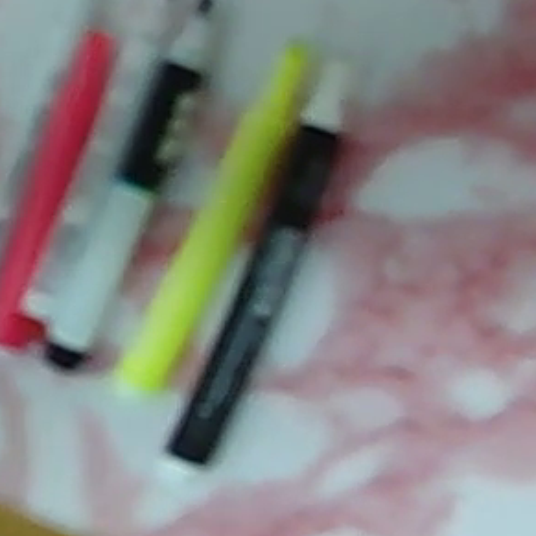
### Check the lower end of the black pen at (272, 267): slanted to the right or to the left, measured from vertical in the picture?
left

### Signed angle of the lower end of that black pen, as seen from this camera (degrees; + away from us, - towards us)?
-3

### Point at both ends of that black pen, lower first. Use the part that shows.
(188, 461) and (342, 65)

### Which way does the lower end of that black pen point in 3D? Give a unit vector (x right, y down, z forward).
[-0.35, 0.94, -0.04]

